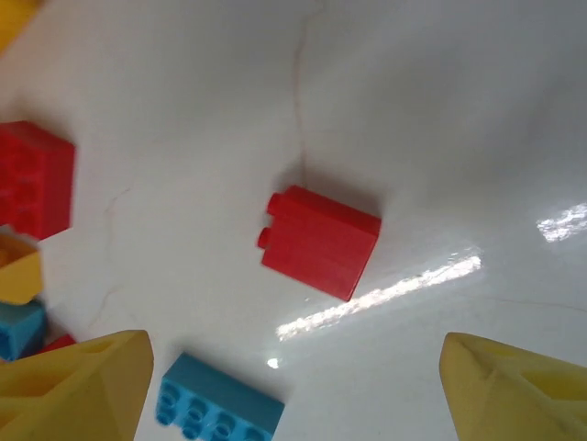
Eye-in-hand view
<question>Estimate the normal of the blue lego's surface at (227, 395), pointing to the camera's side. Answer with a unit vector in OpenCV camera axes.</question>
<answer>[0.28, -0.82, -0.50]</answer>
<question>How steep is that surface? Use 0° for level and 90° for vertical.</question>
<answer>86 deg.</answer>
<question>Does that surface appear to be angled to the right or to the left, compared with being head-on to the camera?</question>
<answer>To the right.</answer>
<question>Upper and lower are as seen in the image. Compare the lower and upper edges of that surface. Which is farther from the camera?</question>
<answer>The upper edge.</answer>
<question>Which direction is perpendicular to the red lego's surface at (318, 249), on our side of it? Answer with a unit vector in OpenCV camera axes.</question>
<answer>[-0.30, 0.36, -0.88]</answer>
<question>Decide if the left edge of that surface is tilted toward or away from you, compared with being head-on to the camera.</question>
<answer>Away from me.</answer>
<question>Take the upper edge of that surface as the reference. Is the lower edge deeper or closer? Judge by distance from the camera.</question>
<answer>Deeper.</answer>
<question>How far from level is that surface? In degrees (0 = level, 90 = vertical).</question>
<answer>0 deg.</answer>
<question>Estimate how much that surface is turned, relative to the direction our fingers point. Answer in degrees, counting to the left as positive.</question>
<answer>17</answer>
